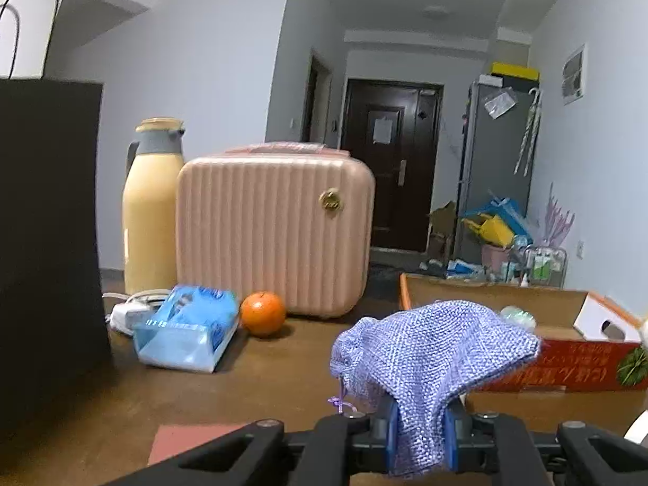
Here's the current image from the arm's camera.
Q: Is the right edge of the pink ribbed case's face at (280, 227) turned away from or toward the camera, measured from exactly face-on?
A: Toward
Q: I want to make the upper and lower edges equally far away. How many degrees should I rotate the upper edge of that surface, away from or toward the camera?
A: Turn it away from the camera by 8 deg
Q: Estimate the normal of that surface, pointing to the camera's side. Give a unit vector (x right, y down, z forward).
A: x=-0.20, y=0.17, z=-0.97
